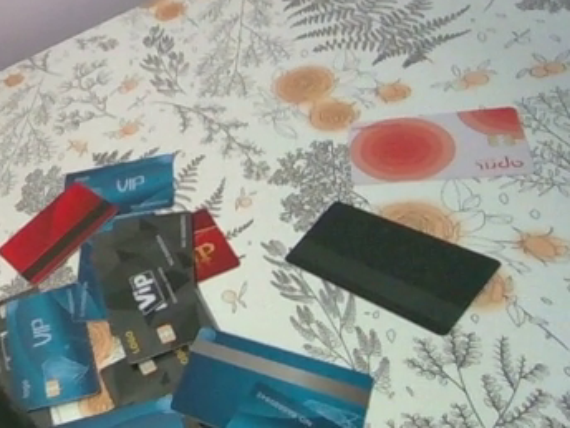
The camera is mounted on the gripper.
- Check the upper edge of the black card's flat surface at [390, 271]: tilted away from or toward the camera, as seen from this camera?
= Away.
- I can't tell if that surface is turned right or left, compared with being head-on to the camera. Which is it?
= Left.
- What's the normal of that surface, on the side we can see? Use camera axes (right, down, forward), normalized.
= [-0.22, -0.63, -0.74]
